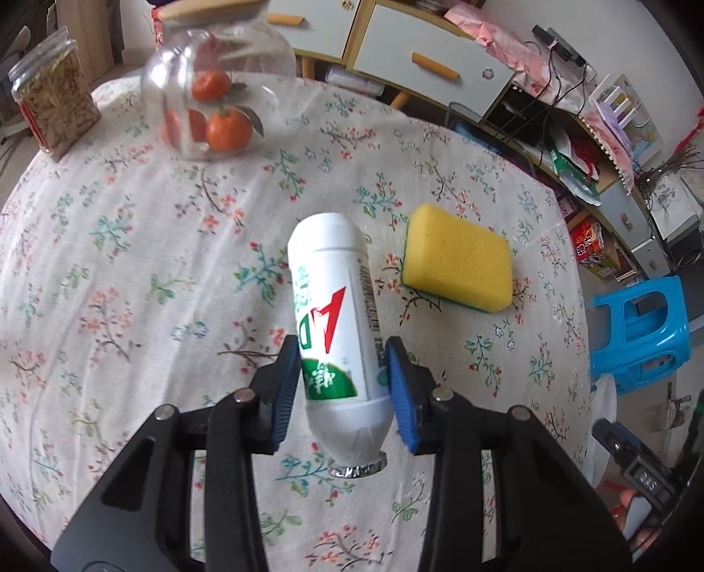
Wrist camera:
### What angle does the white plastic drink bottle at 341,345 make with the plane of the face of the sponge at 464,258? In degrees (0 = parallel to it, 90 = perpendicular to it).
3°.

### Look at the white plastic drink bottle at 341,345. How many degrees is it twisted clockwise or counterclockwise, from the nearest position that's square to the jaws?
Counterclockwise by 9°.

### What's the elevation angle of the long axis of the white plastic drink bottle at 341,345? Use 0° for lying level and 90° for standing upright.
1°.

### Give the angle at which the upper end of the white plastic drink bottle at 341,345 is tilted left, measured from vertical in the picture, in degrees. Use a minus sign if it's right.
8

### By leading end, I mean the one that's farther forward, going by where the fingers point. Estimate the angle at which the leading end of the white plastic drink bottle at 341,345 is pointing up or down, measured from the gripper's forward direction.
Up by 54°.

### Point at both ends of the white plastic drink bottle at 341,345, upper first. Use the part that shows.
324,213 and 359,476

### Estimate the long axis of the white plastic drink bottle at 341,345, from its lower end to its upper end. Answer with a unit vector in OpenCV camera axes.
[-0.14, -0.94, 0.31]

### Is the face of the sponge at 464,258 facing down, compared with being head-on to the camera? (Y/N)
N

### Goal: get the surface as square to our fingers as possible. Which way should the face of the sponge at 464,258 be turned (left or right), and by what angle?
Turn it left by 14°.

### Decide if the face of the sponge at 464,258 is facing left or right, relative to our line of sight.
Right.

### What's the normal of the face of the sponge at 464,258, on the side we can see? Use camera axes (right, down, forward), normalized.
[0.24, -0.28, -0.93]

